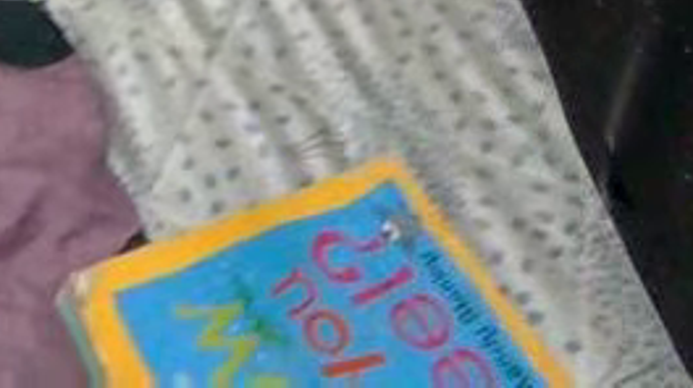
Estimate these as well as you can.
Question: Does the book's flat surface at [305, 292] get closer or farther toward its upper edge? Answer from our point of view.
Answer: farther

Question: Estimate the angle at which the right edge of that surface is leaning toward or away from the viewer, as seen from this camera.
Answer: 24 deg away

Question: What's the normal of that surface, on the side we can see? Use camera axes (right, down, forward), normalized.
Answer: x=0.39, y=-0.54, z=-0.75

